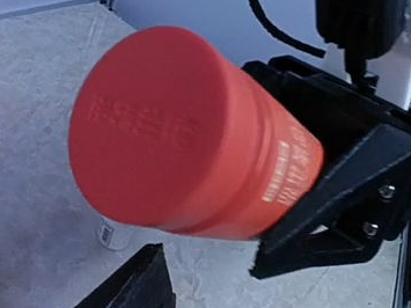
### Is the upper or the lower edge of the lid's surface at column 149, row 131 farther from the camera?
Upper.

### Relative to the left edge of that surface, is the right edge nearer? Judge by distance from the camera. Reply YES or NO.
YES

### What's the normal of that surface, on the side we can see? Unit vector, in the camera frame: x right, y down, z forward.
x=-0.38, y=-0.18, z=-0.91

